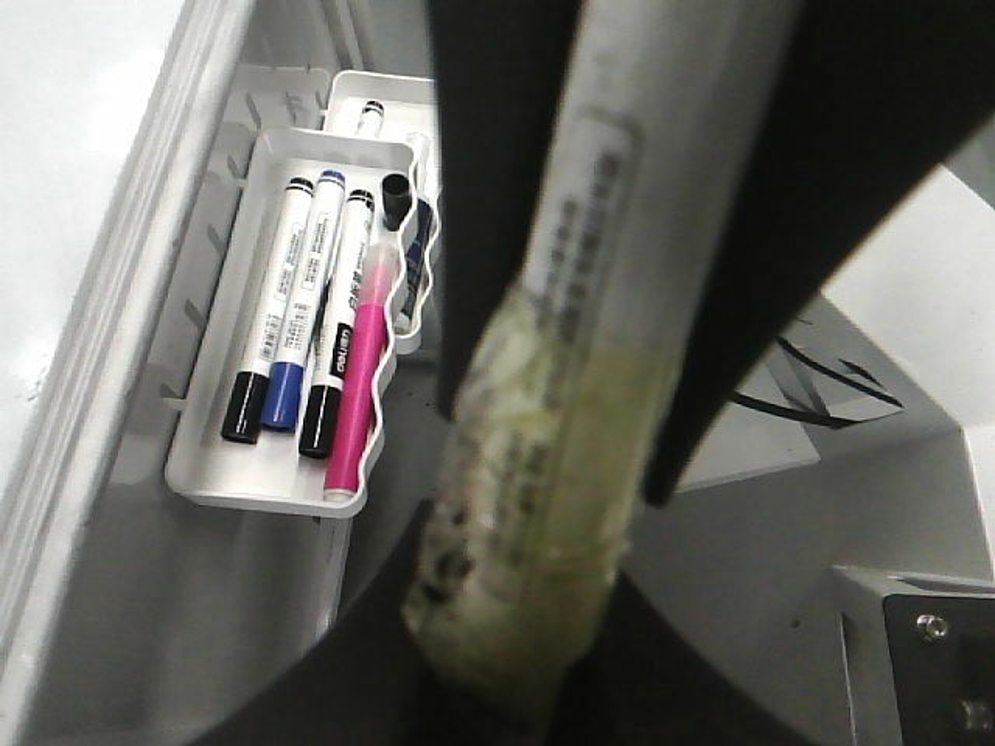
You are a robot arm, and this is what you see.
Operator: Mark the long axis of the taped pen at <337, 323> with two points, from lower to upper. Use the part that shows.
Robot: <313, 457> and <361, 189>
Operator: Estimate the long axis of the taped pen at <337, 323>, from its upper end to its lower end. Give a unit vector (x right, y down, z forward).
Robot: [-0.06, 0.90, -0.44]
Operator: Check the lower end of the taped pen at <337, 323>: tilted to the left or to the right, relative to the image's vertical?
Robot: left
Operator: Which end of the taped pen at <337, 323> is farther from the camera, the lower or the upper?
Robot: upper
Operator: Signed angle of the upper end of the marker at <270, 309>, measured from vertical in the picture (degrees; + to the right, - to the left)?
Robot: 15
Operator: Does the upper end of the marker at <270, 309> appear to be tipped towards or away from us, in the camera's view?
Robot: away
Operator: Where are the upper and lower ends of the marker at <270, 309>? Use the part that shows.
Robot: <304, 179> and <235, 441>
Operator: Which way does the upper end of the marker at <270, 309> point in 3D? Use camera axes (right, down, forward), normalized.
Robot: [0.10, -0.91, 0.39]
